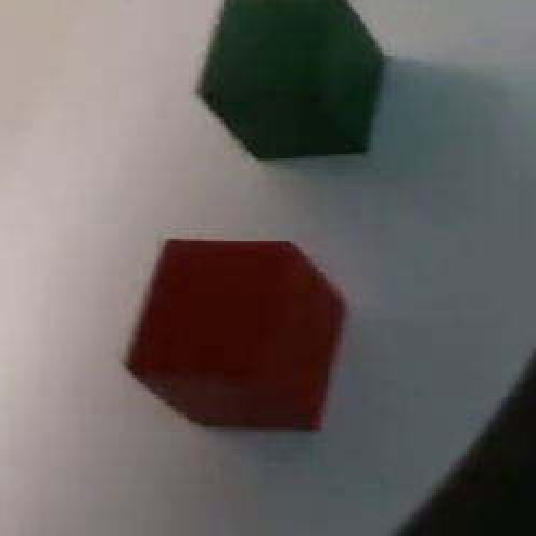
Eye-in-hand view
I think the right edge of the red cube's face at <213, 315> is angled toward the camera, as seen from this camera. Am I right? Yes
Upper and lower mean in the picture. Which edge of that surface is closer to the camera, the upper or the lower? Lower
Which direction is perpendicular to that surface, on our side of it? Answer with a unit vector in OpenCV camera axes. (-0.42, -0.43, -0.80)
